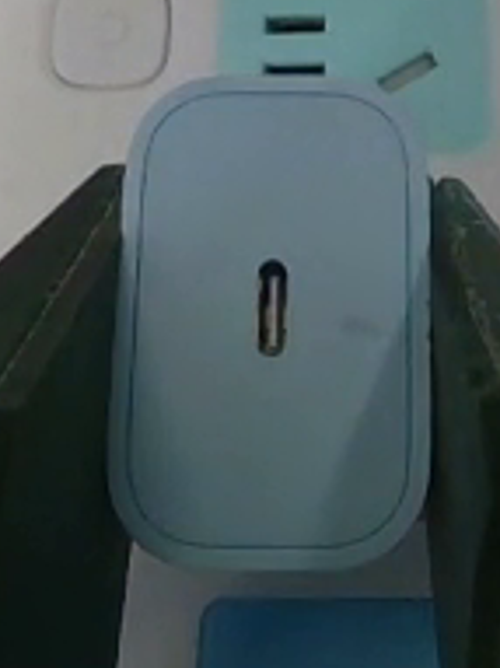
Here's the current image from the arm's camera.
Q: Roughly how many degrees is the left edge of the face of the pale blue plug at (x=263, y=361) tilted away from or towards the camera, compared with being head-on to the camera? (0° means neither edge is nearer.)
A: 6 deg away
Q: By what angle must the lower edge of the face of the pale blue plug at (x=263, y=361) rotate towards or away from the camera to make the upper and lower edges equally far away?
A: Turn it 5 deg away from the camera
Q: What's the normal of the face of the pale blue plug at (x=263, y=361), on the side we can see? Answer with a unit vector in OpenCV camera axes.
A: x=-0.11, y=-0.11, z=-0.99
